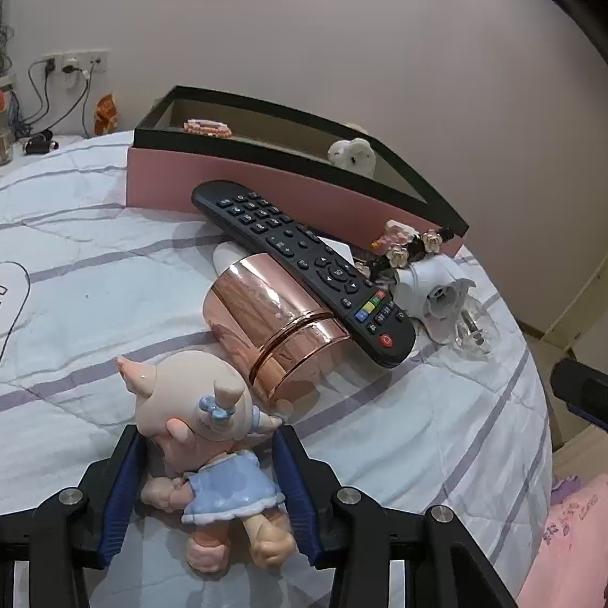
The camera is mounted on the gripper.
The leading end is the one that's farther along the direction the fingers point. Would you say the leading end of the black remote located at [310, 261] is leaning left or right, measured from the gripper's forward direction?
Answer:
Left
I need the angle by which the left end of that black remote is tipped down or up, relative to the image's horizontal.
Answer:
Up by 40°
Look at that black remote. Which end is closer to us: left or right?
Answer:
The right end
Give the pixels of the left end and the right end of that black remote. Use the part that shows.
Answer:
[200, 180] and [409, 354]
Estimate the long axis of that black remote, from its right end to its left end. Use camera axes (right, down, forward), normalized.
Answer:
x=-0.73, y=-0.66, z=0.20
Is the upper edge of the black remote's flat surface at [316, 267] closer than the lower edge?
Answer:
Nope
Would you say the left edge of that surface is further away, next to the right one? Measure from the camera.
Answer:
Nope
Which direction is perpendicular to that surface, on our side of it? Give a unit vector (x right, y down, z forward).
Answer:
x=0.40, y=-0.64, z=-0.66
